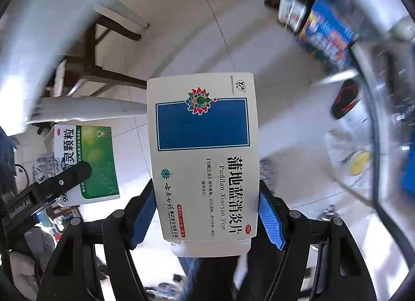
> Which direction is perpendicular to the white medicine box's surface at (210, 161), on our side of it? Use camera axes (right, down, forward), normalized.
(0.00, 0.06, -1.00)
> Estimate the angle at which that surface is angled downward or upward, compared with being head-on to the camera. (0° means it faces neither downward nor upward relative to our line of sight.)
7° down
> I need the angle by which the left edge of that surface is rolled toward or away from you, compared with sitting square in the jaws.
1° away
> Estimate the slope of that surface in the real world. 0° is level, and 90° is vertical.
17°
